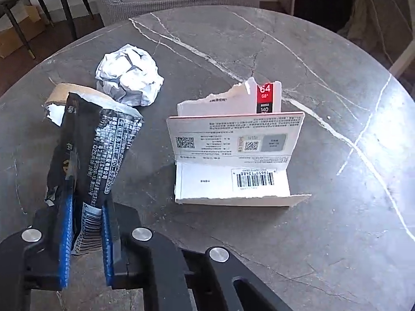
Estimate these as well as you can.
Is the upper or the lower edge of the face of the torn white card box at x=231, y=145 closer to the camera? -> The upper edge
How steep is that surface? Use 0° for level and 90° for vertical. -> 83 degrees
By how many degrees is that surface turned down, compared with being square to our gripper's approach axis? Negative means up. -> 31
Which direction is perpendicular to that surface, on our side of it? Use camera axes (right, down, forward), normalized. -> x=-0.03, y=0.76, z=-0.65
